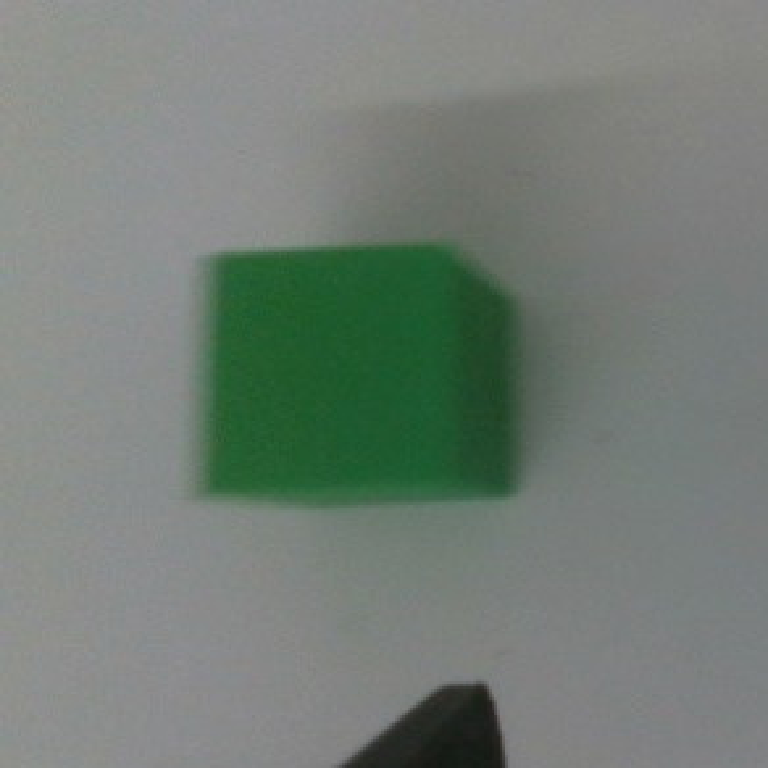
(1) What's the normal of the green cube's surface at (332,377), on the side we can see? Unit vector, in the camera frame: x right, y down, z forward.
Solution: [-0.37, -0.18, -0.91]
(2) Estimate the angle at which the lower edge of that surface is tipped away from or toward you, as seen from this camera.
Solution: 12° toward.
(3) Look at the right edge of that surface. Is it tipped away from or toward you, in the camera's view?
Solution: Toward.
